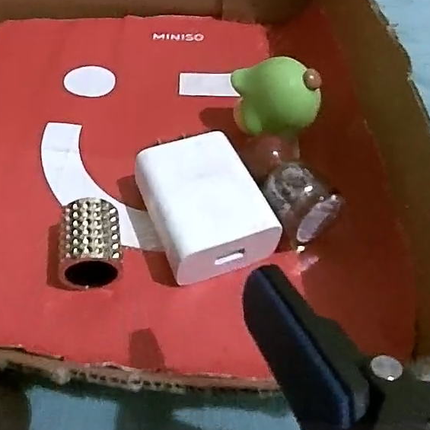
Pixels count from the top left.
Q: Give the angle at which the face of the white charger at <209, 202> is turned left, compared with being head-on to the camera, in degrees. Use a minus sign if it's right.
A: -5
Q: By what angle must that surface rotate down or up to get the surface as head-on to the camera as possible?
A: Turn it 38 deg down
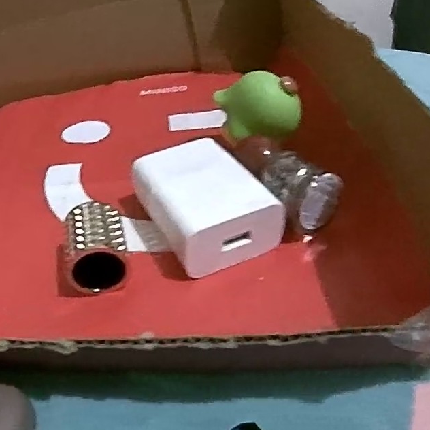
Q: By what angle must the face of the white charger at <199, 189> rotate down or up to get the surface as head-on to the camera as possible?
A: Turn it 53 deg down
